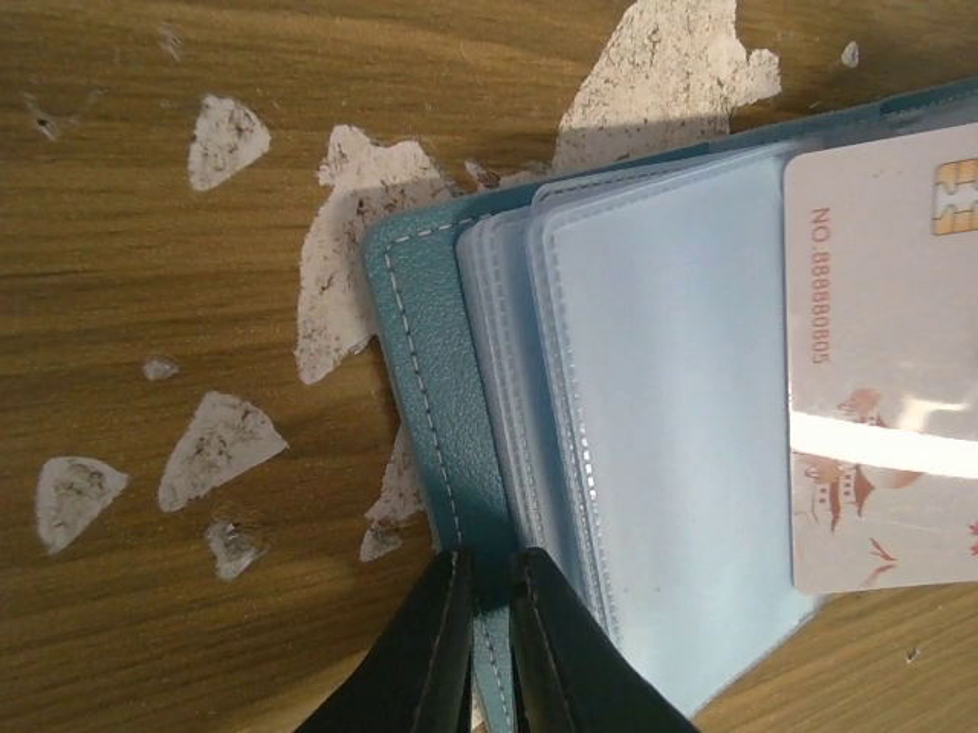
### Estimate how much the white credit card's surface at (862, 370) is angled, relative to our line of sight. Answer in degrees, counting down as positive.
19

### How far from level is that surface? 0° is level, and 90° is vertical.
34°

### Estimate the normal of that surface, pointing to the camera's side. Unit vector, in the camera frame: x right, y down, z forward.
x=-0.16, y=0.29, z=-0.94

